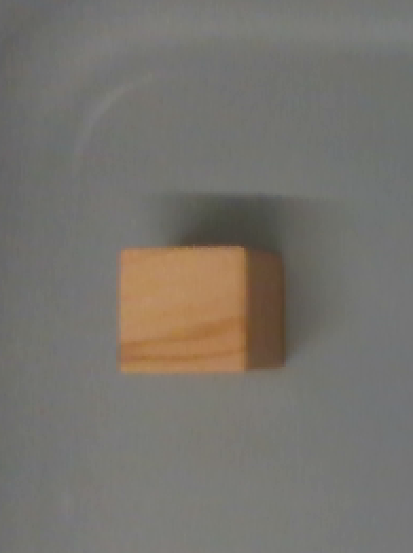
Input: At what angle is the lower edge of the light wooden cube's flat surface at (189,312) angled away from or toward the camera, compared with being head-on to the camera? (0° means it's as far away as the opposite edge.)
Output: 2 degrees toward
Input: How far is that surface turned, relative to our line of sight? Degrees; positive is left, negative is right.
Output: 20
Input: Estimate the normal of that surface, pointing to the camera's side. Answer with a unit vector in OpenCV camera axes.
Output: x=-0.34, y=-0.06, z=-0.94
